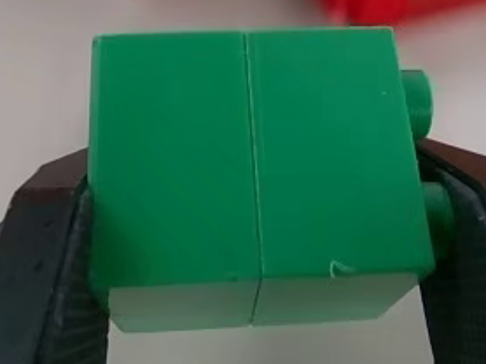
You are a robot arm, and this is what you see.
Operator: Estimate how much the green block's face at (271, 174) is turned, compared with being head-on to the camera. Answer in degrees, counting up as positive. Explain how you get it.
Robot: Normal (right, down, forward): x=0.03, y=-0.33, z=-0.94
Result: 20
